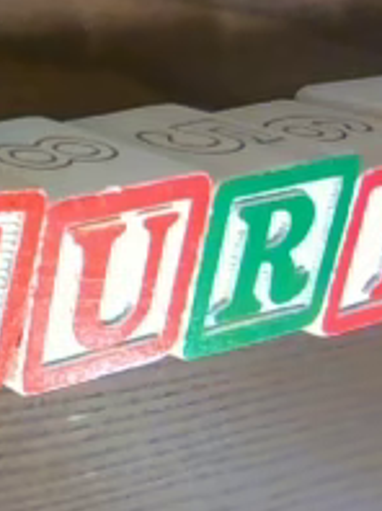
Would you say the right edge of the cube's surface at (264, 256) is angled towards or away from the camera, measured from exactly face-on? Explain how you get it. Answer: Normal (right, down, forward): (0.78, 0.37, -0.50)
Result: away
